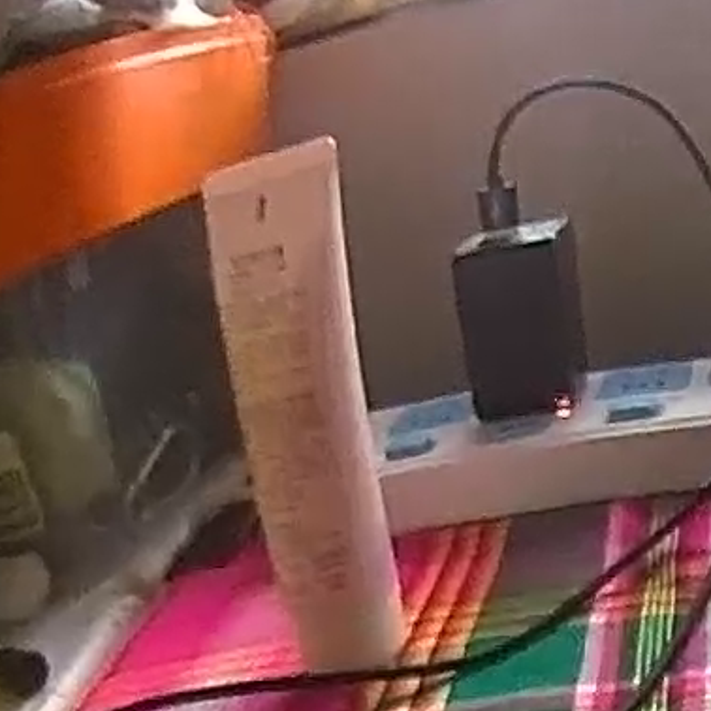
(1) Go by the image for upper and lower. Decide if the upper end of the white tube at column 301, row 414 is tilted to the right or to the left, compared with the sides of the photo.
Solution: left
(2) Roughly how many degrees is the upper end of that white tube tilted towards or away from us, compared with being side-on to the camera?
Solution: towards by 9 deg
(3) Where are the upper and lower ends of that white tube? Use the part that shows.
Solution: column 262, row 155 and column 364, row 672
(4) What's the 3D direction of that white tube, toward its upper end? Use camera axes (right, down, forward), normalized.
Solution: x=-0.23, y=-0.97, z=-0.11
